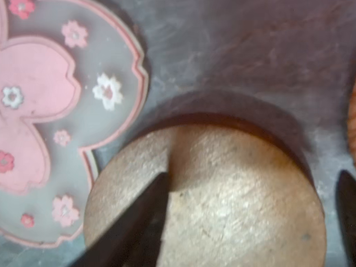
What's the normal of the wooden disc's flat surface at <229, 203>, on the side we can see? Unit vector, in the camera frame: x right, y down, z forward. x=-0.30, y=0.45, z=-0.84
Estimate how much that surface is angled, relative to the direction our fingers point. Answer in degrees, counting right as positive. -2
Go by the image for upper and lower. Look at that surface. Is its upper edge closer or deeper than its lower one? closer
